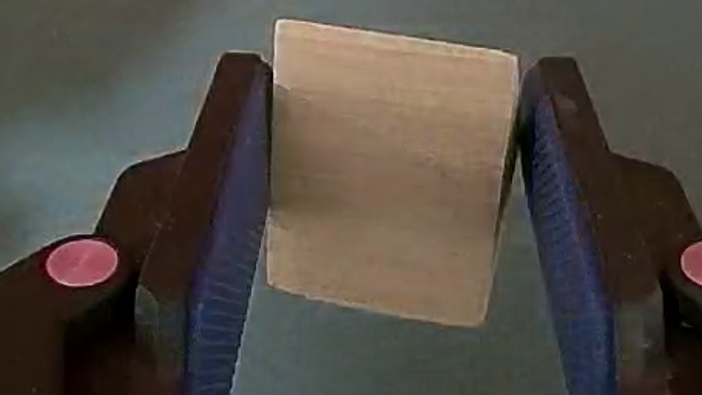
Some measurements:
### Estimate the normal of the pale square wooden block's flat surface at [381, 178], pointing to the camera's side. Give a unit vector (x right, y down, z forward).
(-0.27, 0.44, -0.86)

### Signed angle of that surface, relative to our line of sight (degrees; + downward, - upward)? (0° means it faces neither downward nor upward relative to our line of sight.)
26

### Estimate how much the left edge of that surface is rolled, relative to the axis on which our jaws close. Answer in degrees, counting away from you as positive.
14

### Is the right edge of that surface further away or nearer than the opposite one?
Nearer.

